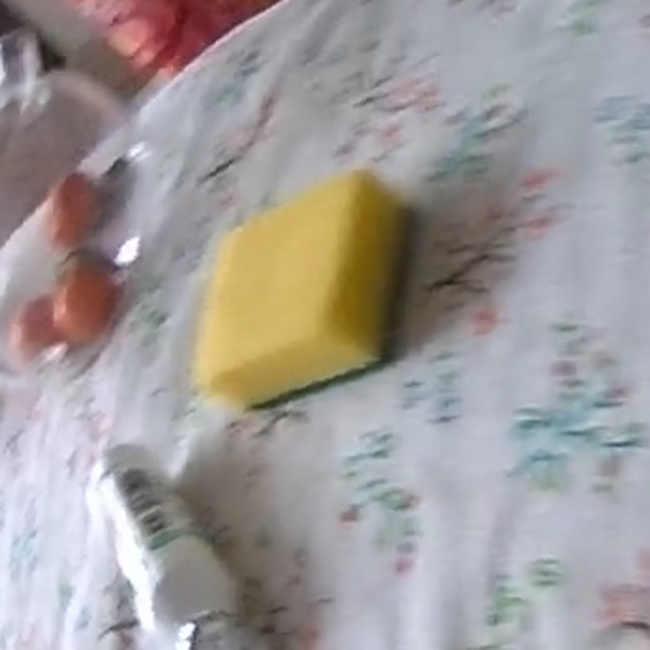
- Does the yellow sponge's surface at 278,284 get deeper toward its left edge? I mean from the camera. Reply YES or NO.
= YES
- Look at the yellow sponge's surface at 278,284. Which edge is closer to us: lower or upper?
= lower
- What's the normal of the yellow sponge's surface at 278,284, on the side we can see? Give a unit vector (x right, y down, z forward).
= (-0.77, -0.37, -0.52)
